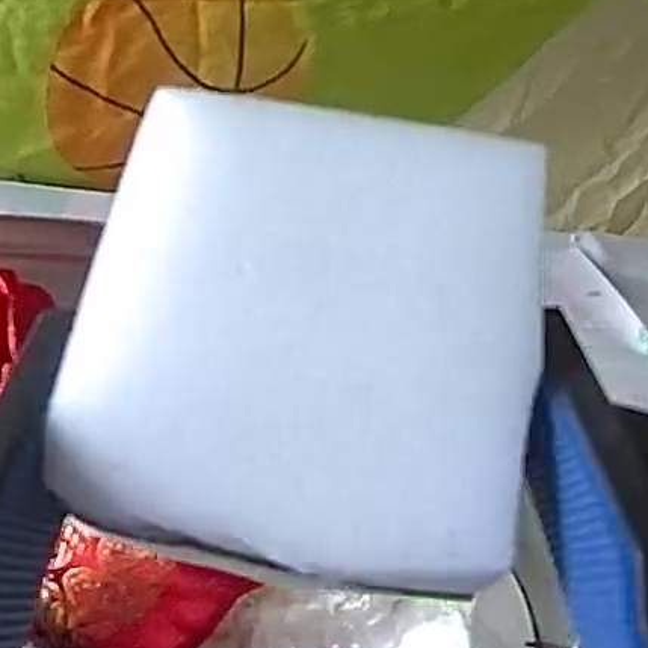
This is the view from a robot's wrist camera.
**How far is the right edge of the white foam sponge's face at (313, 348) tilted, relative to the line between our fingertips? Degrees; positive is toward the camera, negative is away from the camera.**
-2

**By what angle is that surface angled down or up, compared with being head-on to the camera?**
Up by 20 degrees.

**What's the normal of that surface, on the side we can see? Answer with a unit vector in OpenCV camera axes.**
(0.08, -0.37, -0.93)

